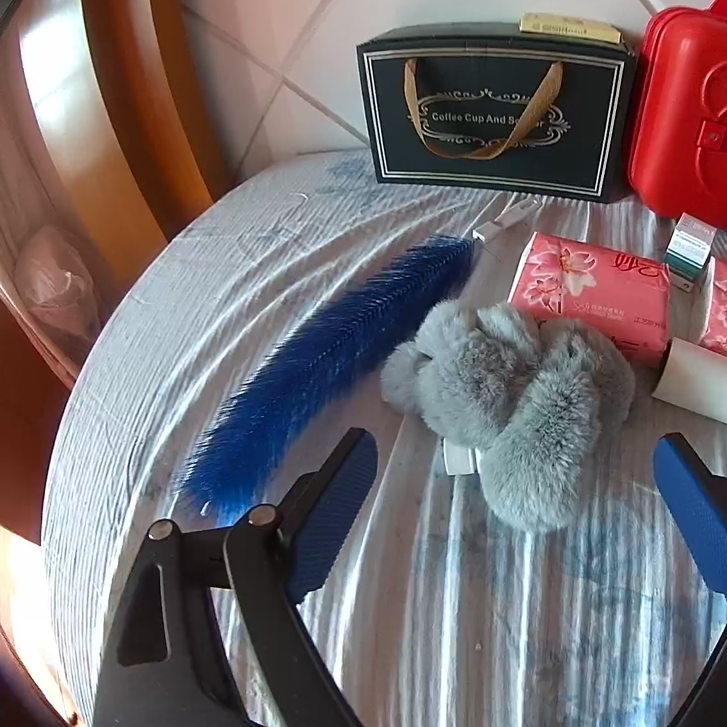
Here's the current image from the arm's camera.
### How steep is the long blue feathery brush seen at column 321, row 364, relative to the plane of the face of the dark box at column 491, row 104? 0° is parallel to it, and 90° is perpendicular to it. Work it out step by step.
Ends: right column 466, row 235; left column 192, row 504
Axis, left to right (right, down, forward): [0.69, -0.67, 0.27]
Other normal: [-0.35, 0.83, -0.44]
Result: 66°

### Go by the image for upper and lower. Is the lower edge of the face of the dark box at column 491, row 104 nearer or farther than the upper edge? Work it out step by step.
Normal (right, down, forward): [-0.35, 0.83, -0.44]
Result: Farther

